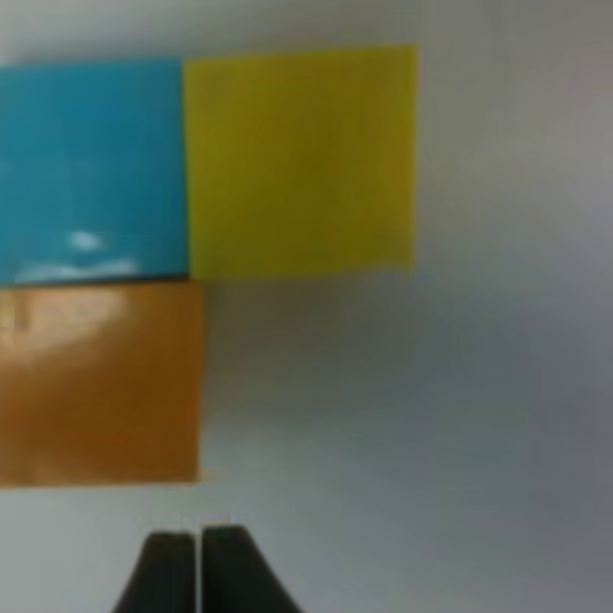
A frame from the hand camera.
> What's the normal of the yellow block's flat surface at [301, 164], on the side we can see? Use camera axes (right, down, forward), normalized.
[0.14, 0.13, -0.98]
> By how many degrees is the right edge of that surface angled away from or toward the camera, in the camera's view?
away by 7 degrees
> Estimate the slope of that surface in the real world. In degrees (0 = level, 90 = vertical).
2 degrees
